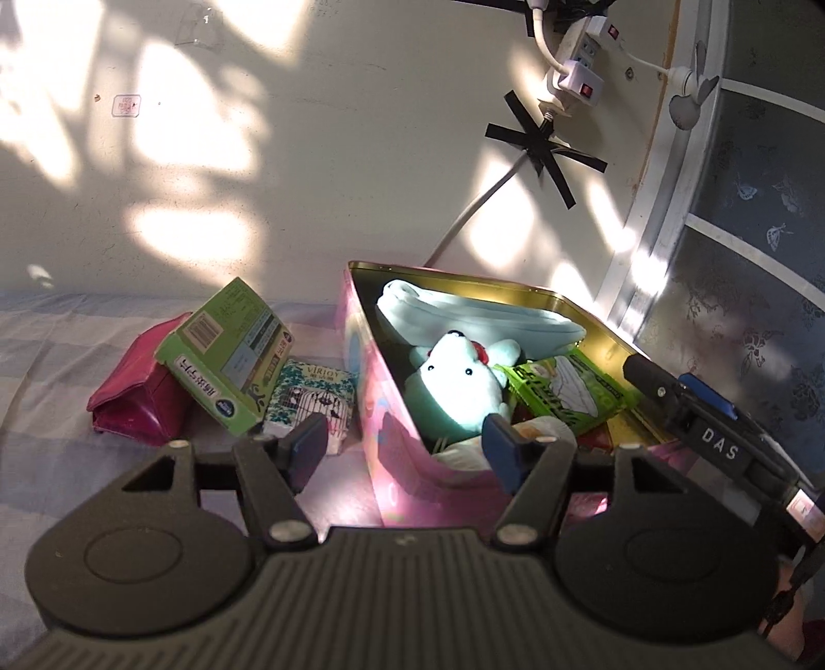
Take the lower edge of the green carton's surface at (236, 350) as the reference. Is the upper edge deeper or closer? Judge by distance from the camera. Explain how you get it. Normal (right, down, forward): x=0.82, y=-0.55, z=-0.17
Result: Deeper
